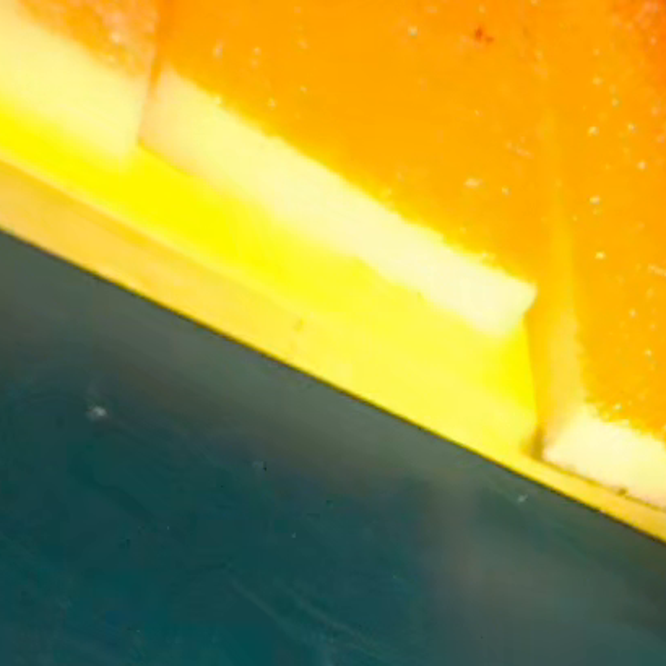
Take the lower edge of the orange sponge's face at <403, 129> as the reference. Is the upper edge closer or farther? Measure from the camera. Farther
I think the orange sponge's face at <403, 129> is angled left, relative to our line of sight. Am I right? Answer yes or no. No
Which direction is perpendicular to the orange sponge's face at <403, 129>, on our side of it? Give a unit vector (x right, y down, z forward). (0.47, -0.52, -0.71)
